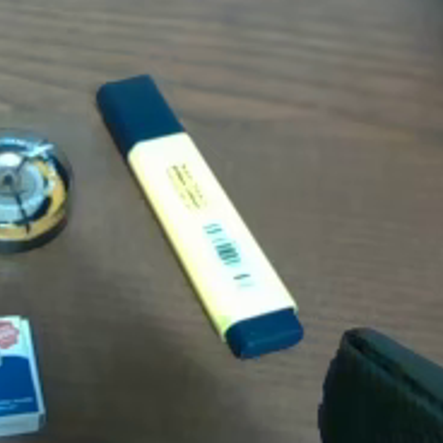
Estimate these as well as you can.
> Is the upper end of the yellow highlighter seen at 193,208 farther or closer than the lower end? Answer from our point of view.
farther
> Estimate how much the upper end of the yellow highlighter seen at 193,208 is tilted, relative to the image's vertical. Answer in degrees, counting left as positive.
28
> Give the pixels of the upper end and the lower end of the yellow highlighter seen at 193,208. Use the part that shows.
120,75 and 272,354
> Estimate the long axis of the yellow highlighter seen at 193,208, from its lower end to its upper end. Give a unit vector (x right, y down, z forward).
[-0.41, -0.77, 0.48]
